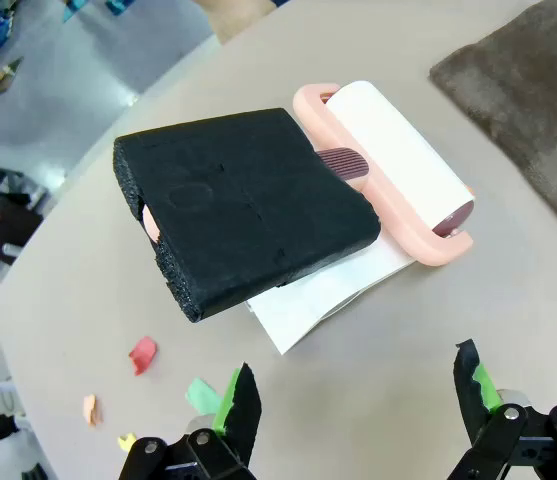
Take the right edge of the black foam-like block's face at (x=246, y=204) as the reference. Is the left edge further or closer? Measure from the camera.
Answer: Closer
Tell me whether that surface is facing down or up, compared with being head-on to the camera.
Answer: Up
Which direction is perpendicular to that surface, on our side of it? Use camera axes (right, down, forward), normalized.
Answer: x=0.28, y=-0.51, z=-0.81
